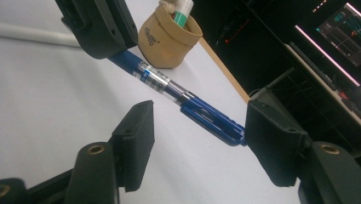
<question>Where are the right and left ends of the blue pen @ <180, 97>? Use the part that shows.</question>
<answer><245, 144> and <114, 49></answer>
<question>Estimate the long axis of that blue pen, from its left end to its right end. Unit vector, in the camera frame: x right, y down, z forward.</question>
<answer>(0.81, 0.59, 0.00)</answer>
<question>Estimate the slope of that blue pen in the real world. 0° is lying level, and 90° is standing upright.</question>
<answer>7 deg</answer>
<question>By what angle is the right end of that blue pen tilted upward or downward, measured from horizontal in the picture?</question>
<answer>36 deg downward</answer>
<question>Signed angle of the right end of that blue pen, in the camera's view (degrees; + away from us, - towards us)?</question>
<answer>-1</answer>
